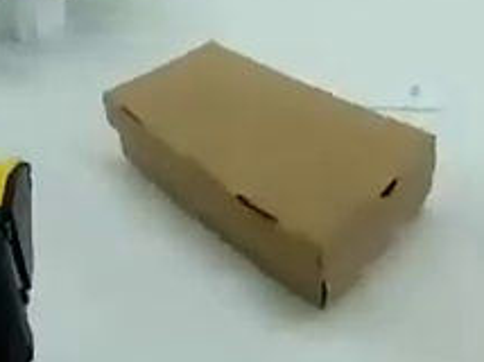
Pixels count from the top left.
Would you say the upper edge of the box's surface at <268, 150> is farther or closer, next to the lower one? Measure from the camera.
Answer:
Farther.
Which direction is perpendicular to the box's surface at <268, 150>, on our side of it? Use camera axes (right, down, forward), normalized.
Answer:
[-0.10, -0.72, -0.69]
